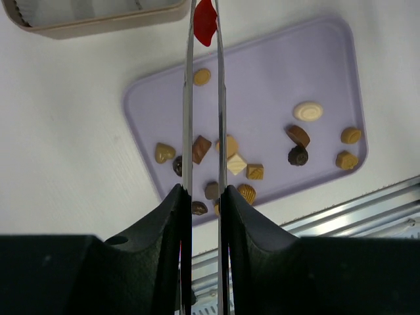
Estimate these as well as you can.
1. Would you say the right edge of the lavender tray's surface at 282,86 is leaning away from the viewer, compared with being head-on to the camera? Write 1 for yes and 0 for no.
1
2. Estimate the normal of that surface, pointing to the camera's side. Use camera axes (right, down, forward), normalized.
[0.07, 0.29, -0.96]
